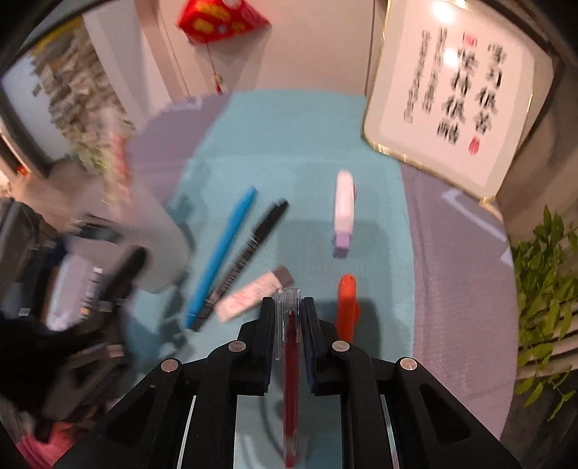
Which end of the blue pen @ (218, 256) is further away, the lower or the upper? upper
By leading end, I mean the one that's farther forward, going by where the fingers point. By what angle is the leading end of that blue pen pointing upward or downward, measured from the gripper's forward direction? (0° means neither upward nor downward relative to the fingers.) 52° up
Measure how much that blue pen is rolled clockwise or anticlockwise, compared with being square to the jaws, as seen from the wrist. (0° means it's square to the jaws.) 24° clockwise
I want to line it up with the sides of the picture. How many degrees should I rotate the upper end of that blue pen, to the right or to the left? turn it 25° left
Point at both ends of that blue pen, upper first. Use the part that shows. (253, 187) and (187, 328)
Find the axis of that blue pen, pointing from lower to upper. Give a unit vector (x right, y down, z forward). x=0.33, y=-0.84, z=0.42
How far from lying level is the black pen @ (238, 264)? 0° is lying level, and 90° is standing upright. 2°
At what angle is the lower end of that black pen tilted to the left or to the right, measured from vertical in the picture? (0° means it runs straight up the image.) 36° left
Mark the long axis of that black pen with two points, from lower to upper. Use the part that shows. (193, 330) and (286, 200)
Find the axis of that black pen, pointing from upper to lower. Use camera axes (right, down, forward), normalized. x=-0.53, y=0.77, z=-0.34
